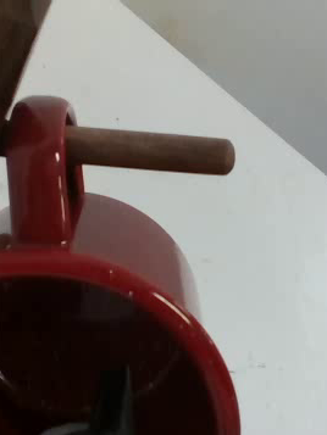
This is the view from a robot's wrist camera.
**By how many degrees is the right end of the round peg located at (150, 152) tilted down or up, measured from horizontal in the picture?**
Down by 6°

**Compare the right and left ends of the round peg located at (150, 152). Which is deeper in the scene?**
The left end

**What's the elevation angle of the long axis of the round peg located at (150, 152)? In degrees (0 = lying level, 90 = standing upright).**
30°

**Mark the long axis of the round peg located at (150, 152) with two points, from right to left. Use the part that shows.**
(234, 161) and (65, 143)

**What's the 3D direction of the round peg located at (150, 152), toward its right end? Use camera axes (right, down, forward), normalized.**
[0.98, 0.12, -0.19]

